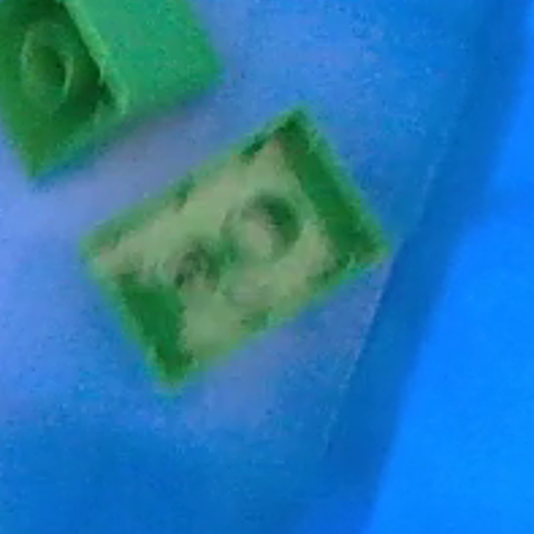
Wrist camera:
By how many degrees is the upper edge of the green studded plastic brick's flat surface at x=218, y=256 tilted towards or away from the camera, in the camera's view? 3° towards the camera
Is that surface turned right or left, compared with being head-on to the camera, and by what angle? 4° right
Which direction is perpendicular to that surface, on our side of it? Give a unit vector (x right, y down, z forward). (0.11, 0.06, -0.99)
